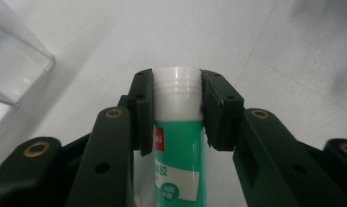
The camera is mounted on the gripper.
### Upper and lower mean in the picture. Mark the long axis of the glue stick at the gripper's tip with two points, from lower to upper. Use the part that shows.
(180, 206) and (175, 67)

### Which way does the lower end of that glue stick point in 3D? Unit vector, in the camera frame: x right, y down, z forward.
[0.04, 0.99, -0.15]

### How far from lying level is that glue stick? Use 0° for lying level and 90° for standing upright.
6 deg

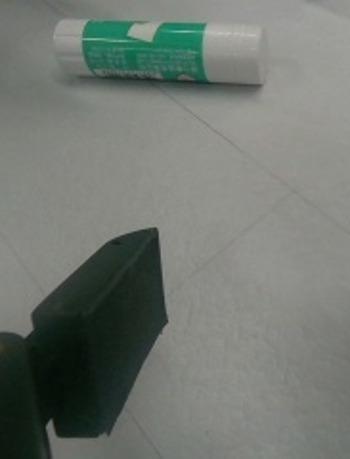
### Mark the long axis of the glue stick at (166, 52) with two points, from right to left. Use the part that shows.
(267, 57) and (54, 47)

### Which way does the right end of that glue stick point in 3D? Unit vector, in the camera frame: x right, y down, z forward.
[0.94, 0.09, -0.33]

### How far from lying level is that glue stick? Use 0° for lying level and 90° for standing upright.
0 deg

